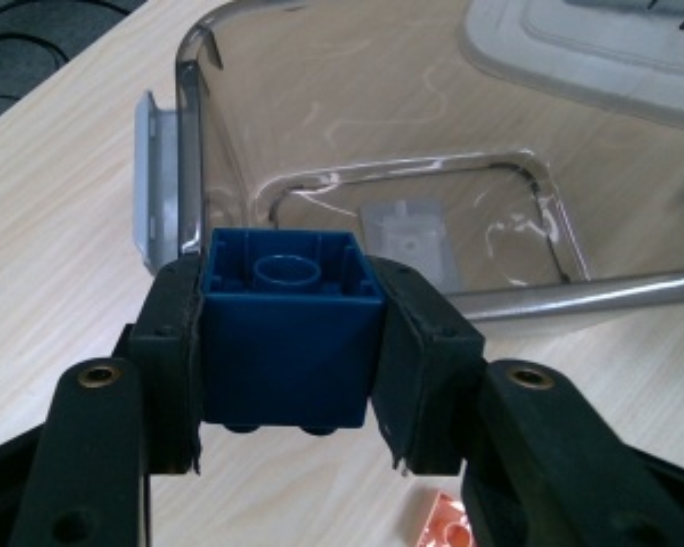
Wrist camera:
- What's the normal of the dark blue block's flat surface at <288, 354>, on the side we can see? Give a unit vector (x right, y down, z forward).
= [0.19, 0.30, -0.93]
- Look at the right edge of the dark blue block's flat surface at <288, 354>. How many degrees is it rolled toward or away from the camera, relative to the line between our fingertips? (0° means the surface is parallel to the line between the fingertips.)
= 0 degrees
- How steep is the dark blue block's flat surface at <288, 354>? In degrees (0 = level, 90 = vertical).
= 40 degrees
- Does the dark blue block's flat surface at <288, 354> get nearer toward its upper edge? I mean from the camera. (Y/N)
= Y
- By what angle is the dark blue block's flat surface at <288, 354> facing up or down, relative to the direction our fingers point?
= 0 degrees
